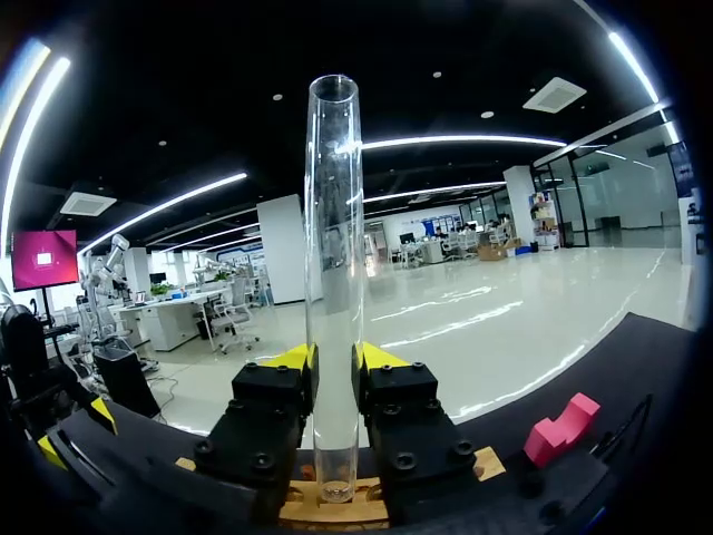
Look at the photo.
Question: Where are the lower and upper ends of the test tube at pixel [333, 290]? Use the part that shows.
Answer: [336, 502] and [335, 75]

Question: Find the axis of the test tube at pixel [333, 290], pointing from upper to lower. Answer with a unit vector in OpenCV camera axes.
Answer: [0.00, 1.00, -0.01]

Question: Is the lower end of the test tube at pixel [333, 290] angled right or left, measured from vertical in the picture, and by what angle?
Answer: 0 degrees.

